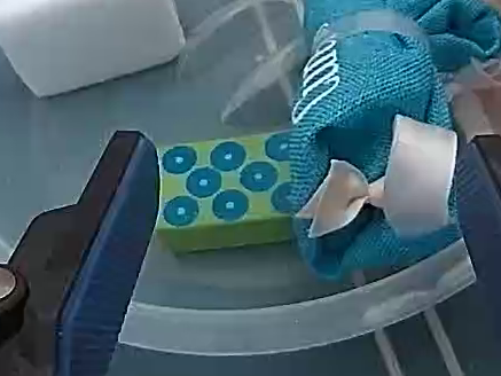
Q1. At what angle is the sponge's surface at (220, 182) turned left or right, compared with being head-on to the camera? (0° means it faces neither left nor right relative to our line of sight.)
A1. 13° left

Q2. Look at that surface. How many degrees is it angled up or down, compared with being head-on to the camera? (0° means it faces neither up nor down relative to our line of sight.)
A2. 30° up

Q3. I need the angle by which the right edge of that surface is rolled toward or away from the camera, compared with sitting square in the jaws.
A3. 7° toward

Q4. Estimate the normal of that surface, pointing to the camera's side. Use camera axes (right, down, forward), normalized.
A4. [-0.17, -0.49, -0.86]

